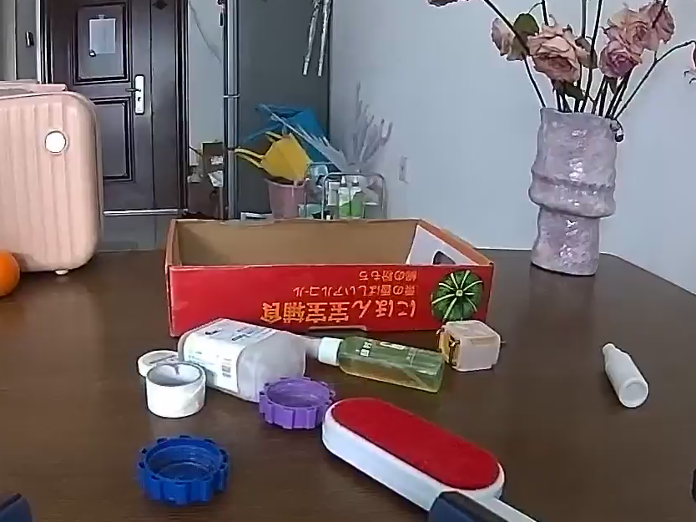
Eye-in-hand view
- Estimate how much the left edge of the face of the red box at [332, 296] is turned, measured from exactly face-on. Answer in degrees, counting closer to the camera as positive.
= 14
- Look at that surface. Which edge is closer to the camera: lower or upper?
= Upper.
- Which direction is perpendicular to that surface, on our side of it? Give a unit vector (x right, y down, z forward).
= x=0.24, y=0.32, z=-0.92
